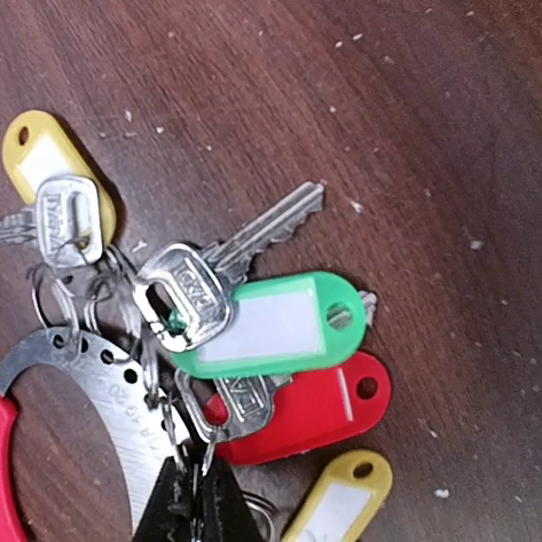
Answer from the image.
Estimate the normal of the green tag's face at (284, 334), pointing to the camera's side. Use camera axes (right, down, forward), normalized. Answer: [-0.06, -0.01, -1.00]
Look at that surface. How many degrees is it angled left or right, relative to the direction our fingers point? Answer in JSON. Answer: {"direction": "left", "degrees": 16}
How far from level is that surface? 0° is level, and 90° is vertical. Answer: 7 degrees.
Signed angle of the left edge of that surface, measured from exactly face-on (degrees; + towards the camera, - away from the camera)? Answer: -2
